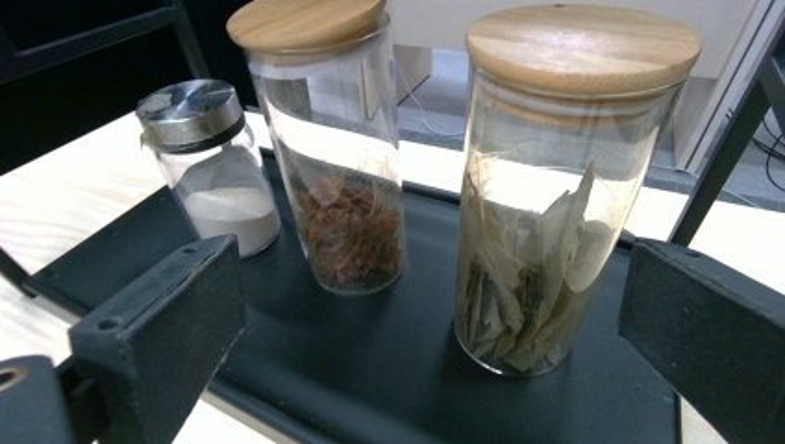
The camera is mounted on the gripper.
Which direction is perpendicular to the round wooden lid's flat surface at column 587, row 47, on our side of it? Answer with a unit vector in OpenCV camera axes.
x=-0.06, y=-0.73, z=-0.68

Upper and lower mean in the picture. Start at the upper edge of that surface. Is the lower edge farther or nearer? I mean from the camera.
nearer

